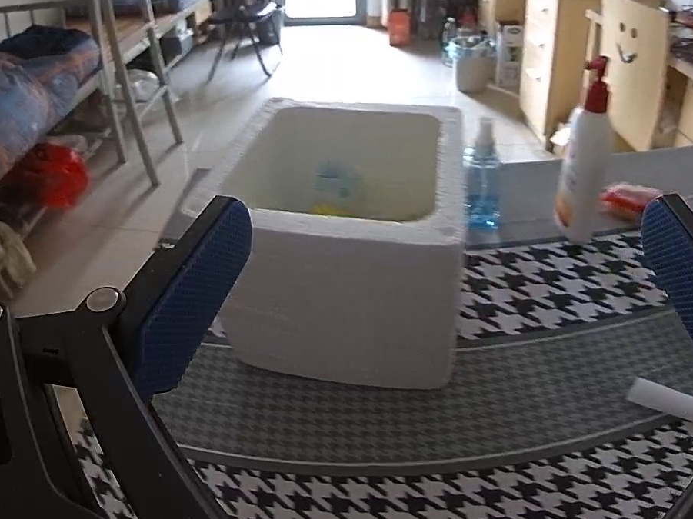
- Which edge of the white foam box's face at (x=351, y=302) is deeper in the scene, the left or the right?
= The left edge.
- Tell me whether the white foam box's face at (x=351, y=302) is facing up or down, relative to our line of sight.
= Down.
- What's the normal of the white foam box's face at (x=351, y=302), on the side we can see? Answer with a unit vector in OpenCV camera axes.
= x=-0.19, y=0.69, z=-0.70
